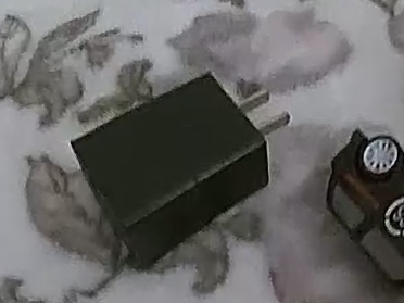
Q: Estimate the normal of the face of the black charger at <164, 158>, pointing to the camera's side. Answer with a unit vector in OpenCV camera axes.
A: x=-0.08, y=-0.58, z=-0.81
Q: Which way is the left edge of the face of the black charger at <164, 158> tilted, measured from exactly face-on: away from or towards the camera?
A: Away.
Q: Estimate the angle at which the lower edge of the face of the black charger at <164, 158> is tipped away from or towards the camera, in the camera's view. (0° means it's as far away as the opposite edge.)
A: 35° towards.
